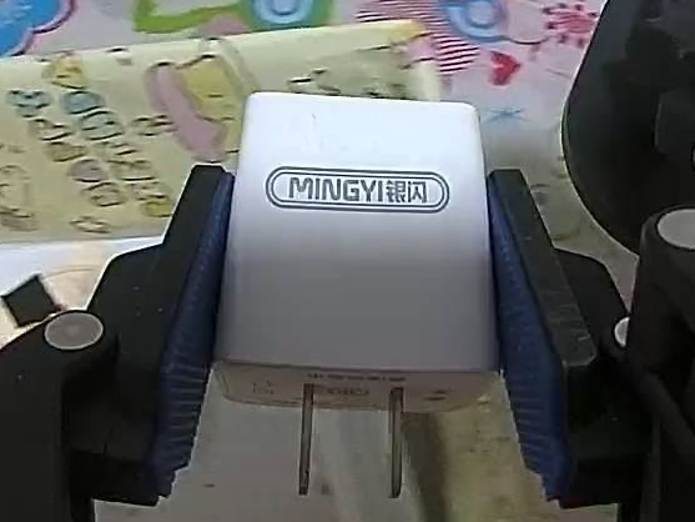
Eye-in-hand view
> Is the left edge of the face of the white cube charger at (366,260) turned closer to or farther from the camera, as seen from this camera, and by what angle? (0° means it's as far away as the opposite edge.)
5 deg closer.
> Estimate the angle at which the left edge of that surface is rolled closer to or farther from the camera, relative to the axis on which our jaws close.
3 deg closer.
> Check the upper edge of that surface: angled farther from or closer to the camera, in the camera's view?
Farther.
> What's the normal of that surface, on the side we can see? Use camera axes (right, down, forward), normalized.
x=0.06, y=-0.34, z=-0.94
